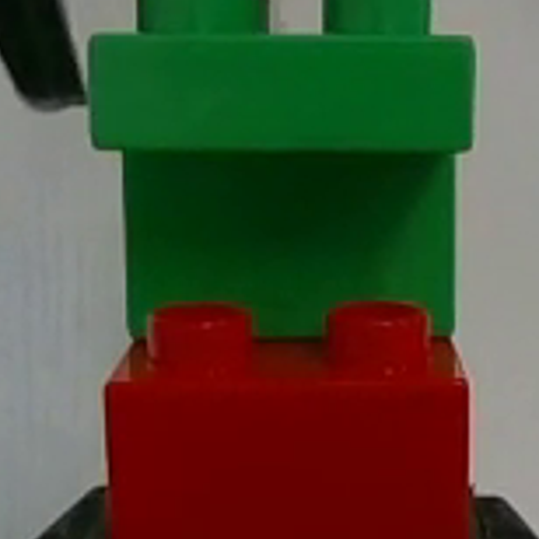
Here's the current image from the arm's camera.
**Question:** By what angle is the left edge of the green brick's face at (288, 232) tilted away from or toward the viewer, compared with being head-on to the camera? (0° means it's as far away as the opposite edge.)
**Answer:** Toward the viewer by 2°.

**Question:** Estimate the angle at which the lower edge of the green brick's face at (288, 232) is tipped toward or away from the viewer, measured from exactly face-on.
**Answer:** Away from the viewer by 19°.

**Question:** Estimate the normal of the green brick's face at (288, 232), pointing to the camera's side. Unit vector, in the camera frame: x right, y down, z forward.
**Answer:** x=0.02, y=0.35, z=-0.94

